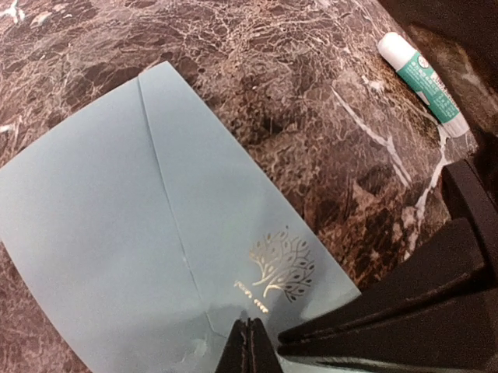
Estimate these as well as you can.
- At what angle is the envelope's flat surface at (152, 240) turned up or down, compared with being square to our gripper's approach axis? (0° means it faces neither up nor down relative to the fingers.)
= up by 39°
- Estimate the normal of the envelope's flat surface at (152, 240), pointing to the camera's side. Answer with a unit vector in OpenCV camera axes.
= (0.22, -0.26, -0.94)
